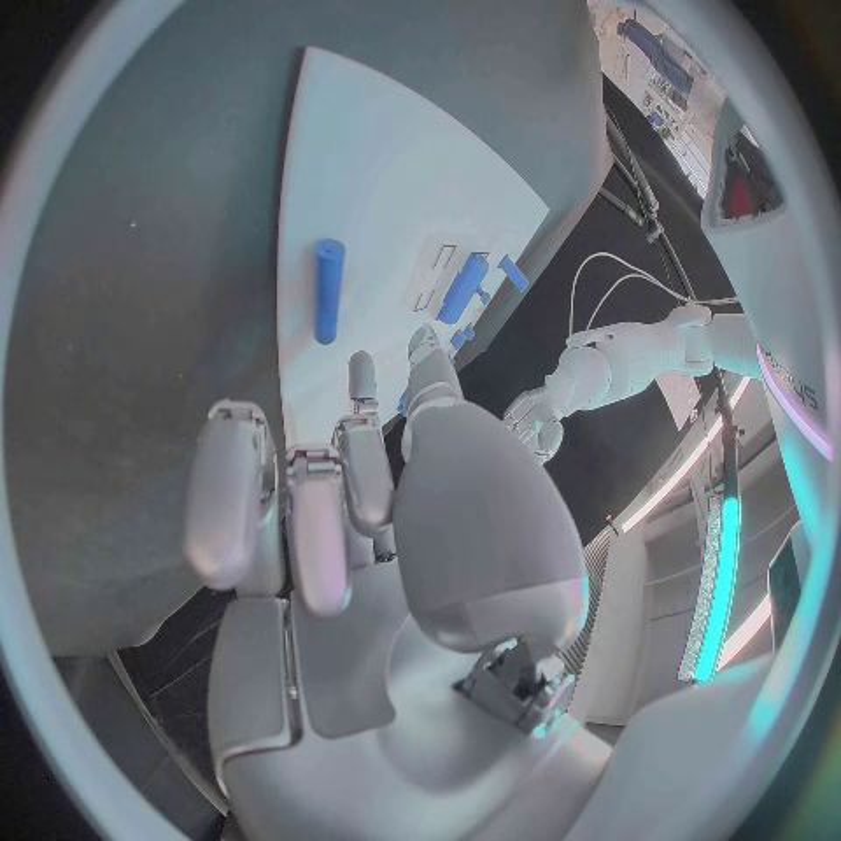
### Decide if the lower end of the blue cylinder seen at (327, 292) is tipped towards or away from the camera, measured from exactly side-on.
Away

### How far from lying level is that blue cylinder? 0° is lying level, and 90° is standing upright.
3 degrees

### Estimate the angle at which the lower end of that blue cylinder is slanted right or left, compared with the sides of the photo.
3 degrees left

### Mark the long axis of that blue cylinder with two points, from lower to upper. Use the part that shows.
(325, 344) and (331, 239)

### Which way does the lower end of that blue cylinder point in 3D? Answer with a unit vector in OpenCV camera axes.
(-0.34, 0.48, 0.81)

